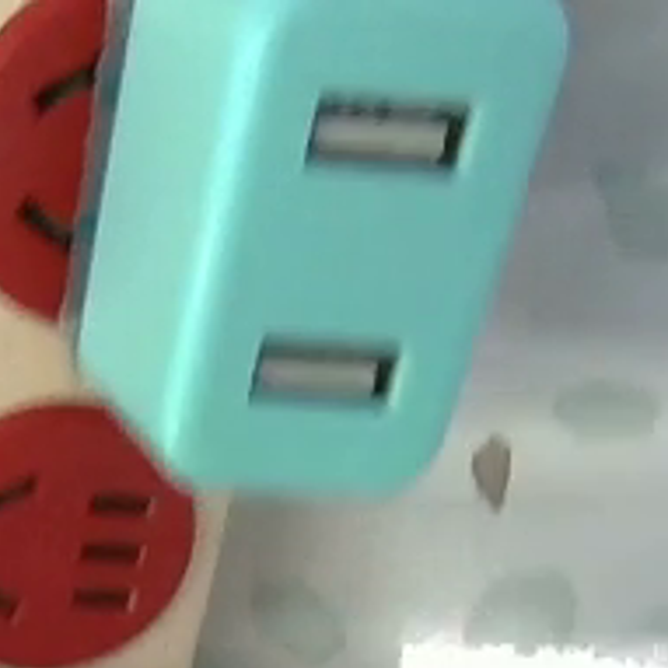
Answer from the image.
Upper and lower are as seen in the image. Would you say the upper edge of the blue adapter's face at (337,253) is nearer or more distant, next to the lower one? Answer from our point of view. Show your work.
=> Normal (right, down, forward): x=0.25, y=0.32, z=-0.92
Result: Nearer.
